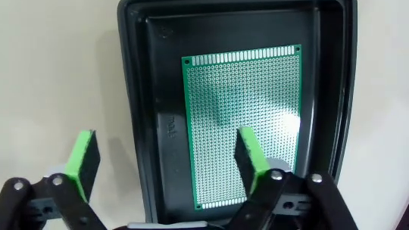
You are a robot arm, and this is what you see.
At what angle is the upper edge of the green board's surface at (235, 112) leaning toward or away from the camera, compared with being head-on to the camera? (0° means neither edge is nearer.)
23 degrees toward
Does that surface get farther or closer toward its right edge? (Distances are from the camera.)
Farther
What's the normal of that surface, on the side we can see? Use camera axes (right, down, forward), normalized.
(0.16, 0.39, -0.91)
